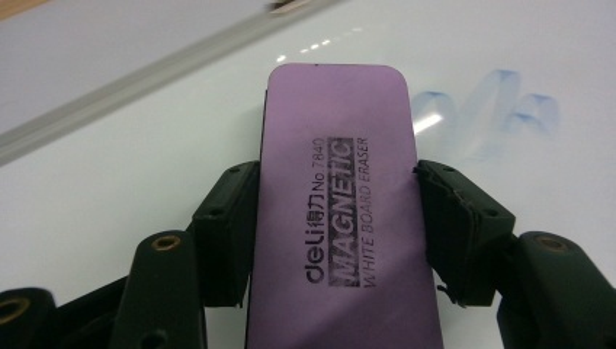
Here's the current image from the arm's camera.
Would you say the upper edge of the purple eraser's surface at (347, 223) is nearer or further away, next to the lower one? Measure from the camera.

Further away

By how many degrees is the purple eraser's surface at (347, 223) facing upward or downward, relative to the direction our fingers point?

42 deg up

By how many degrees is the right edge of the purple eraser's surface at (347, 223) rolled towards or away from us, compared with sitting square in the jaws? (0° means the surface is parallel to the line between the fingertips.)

1 deg away

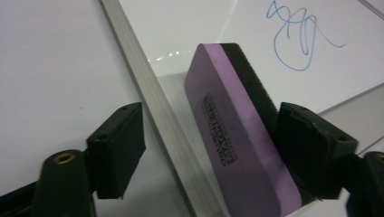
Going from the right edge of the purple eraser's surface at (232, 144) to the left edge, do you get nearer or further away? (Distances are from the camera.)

Further away

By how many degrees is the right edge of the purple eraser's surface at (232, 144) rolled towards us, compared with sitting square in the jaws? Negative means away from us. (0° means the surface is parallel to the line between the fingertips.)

63

